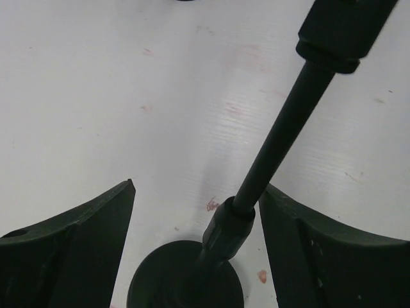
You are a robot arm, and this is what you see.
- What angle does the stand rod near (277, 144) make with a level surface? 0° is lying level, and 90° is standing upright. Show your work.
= Ends: upper (322, 67); lower (237, 214)
Axis, lower to upper (right, down, forward): x=0.24, y=-0.72, z=-0.65
Up: x=-0.13, y=-0.22, z=-0.97
Result: 49 degrees
